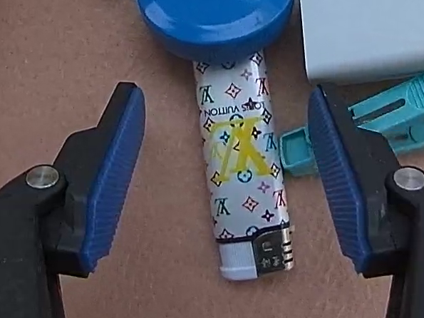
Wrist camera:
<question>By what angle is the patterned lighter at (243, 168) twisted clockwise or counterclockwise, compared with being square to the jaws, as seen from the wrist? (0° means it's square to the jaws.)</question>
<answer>Counterclockwise by 9°.</answer>
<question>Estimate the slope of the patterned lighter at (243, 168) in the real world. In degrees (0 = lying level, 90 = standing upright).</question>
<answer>2°.</answer>
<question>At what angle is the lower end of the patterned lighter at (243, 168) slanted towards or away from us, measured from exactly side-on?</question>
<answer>Away from us by 6°.</answer>
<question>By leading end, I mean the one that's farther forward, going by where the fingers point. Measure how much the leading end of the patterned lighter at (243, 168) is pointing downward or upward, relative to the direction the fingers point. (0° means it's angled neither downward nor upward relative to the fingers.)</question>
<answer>Upward by 56°.</answer>
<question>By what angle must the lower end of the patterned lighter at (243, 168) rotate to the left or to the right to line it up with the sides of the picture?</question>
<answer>Turn it to the left by 8°.</answer>
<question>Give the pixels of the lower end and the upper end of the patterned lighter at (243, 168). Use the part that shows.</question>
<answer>(258, 279) and (228, 56)</answer>
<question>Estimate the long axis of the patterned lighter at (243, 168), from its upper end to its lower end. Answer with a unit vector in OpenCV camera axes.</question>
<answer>x=0.12, y=0.99, z=0.07</answer>
